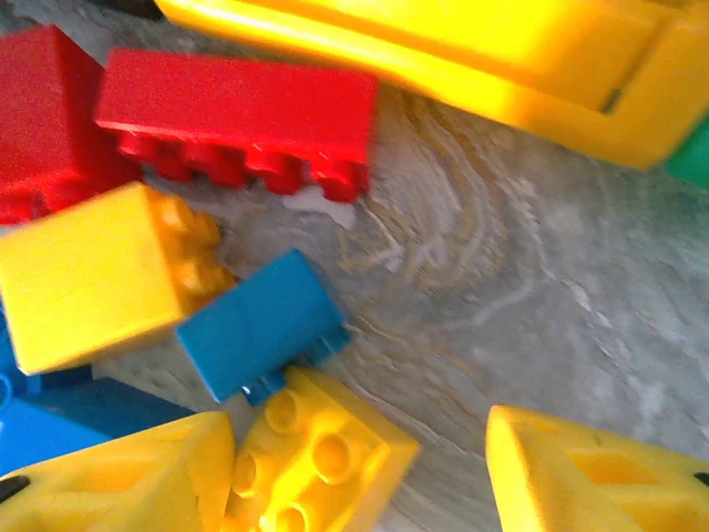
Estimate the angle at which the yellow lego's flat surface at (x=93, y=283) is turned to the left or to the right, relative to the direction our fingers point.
To the left by 4°
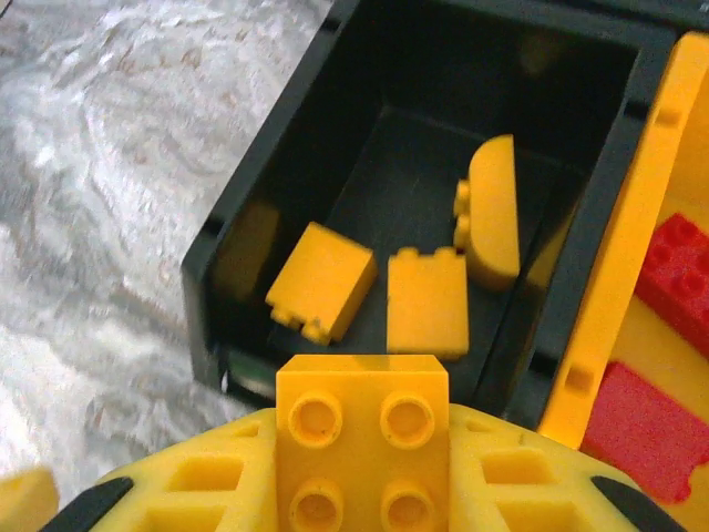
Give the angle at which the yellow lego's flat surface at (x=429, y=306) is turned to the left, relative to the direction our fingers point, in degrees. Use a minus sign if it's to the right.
11
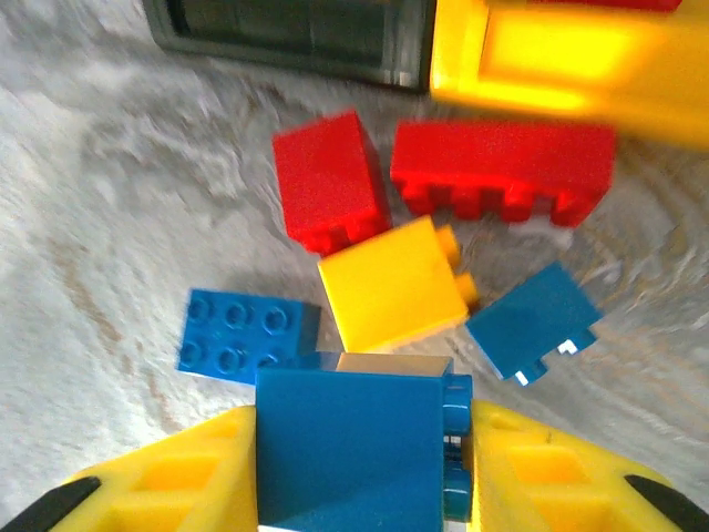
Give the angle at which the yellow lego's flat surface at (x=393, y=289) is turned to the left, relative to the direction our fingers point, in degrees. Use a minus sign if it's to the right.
19
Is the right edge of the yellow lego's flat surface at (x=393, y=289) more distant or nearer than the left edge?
Nearer
